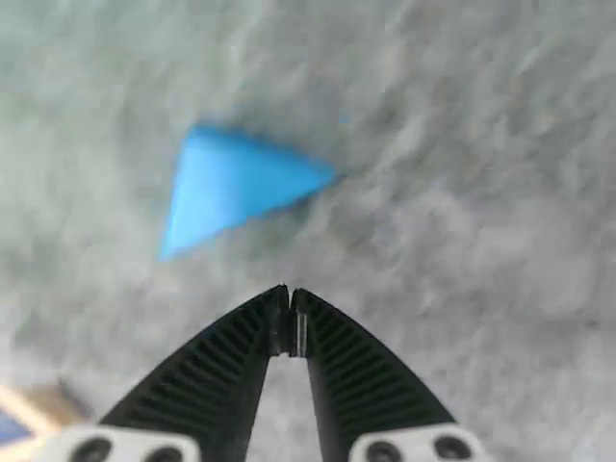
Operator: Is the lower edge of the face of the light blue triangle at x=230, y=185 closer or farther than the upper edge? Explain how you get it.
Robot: Normal (right, down, forward): (-0.05, 0.49, -0.87)
Result: Farther
